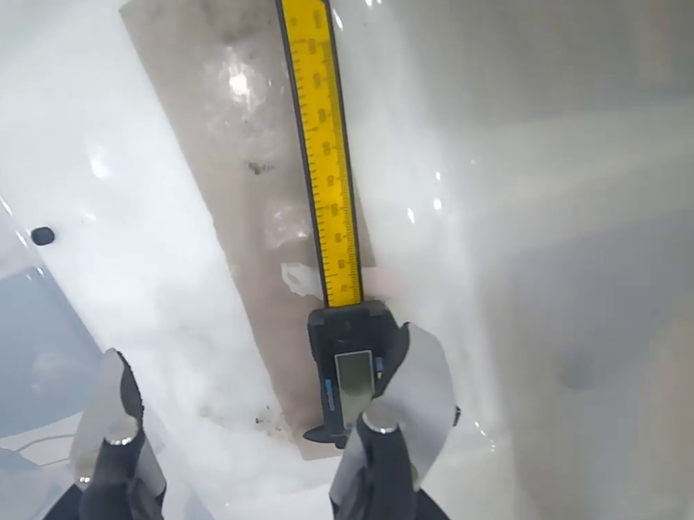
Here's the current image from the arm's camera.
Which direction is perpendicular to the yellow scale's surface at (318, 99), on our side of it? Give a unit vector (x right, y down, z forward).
x=0.18, y=0.14, z=-0.97
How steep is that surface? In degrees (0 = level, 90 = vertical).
6°
